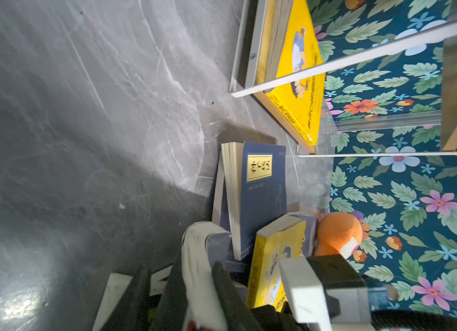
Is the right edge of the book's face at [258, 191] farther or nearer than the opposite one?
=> Farther
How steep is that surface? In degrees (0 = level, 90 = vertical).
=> 5°
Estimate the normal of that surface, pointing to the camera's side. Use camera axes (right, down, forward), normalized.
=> [0.87, 0.02, -0.50]
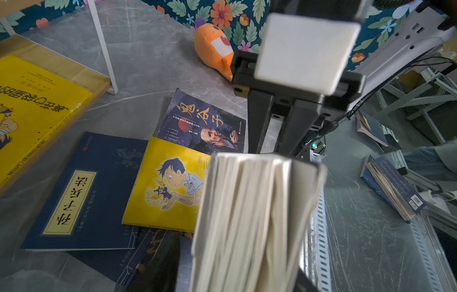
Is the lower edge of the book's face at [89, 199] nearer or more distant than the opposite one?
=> Nearer
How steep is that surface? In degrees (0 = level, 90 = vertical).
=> 5°
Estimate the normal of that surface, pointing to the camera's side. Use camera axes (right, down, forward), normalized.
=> [0.35, -0.56, -0.75]
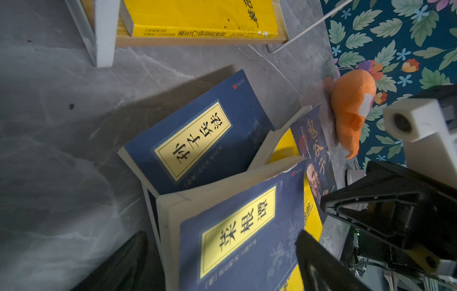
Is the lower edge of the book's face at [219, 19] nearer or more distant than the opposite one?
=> Nearer
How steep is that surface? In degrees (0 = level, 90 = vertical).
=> 1°
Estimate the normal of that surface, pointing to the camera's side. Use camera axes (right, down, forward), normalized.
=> [0.65, -0.11, -0.75]
